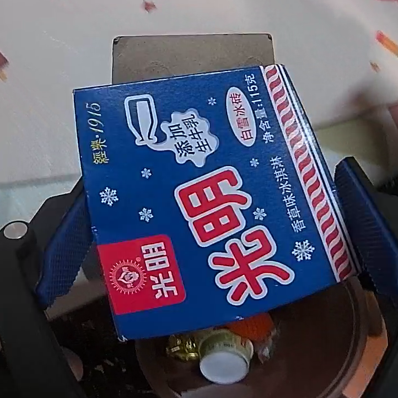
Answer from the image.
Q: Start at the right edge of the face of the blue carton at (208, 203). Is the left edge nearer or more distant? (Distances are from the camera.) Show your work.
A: Normal (right, down, forward): (0.13, -0.19, -0.97)
Result: Nearer
